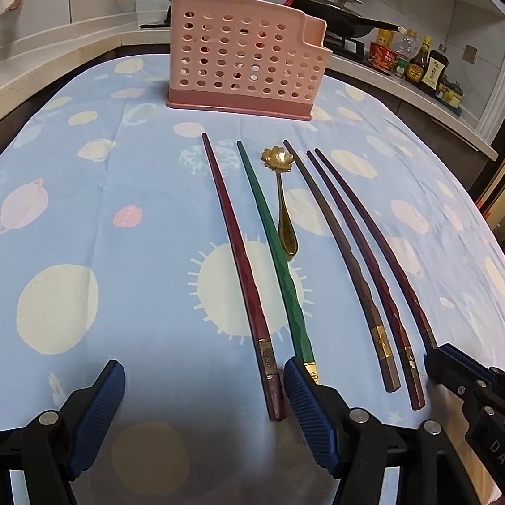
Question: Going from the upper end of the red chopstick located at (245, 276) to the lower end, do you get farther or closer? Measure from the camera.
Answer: Closer

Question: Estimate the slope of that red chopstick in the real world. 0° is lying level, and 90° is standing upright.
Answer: 0°

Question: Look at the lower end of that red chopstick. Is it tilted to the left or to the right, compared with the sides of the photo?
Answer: To the right

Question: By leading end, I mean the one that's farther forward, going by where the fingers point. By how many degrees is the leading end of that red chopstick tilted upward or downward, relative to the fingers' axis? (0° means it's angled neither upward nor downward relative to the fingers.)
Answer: 45° upward

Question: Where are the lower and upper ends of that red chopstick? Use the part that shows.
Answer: (278, 421) and (203, 133)

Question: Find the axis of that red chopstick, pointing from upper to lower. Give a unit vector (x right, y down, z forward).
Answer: [0.24, 0.79, -0.57]

